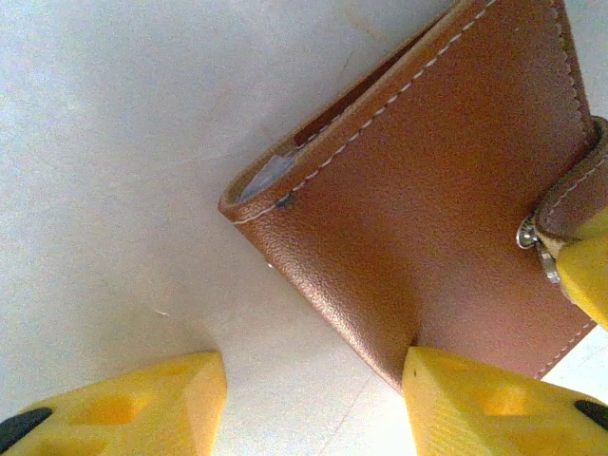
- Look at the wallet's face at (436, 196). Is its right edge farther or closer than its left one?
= farther
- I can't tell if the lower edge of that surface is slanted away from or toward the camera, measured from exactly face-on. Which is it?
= away
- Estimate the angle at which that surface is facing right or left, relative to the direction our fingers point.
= right by 19 degrees
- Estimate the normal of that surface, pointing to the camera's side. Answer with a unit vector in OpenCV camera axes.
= [0.31, 0.33, -0.89]
